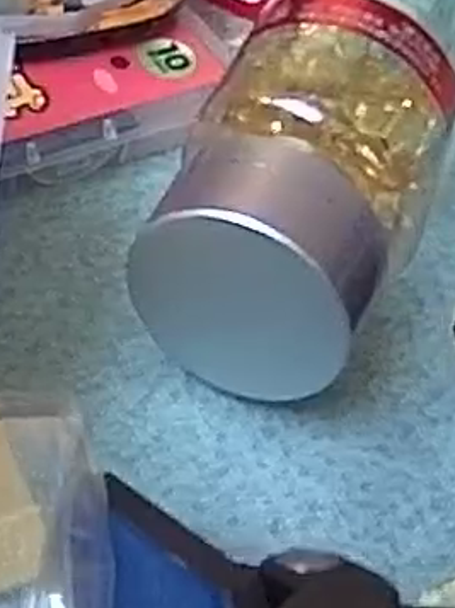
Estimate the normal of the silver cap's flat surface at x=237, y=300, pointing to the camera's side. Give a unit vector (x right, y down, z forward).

[-0.37, 0.65, -0.66]

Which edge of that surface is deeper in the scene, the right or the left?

left

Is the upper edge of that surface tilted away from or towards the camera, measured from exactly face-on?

towards

